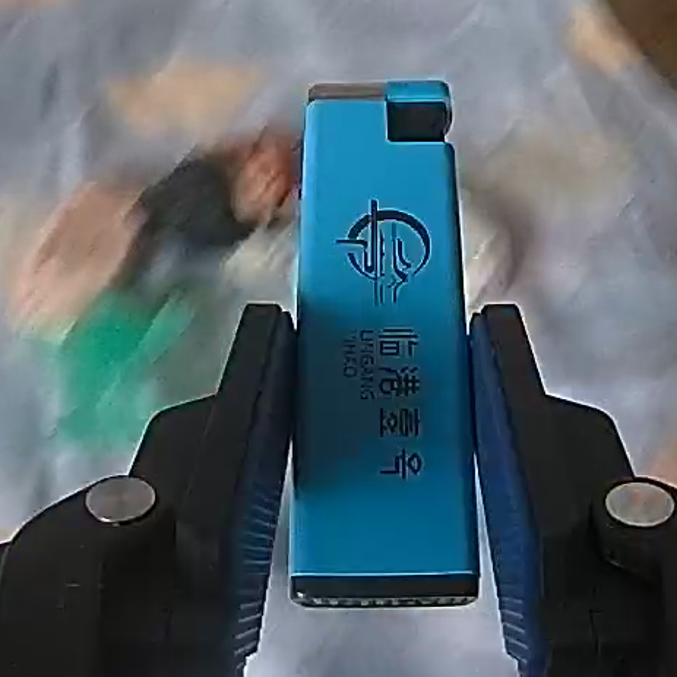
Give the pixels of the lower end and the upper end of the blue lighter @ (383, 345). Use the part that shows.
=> (387, 609) and (379, 80)
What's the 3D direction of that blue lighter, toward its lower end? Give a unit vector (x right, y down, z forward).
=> (-0.01, 0.93, -0.36)
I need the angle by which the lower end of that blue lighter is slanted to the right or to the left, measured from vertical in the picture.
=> 1° to the right.
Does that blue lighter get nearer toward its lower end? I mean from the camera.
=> Yes.
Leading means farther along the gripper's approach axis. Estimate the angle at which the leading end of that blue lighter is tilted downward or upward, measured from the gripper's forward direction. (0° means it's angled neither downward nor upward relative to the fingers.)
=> 38° upward.
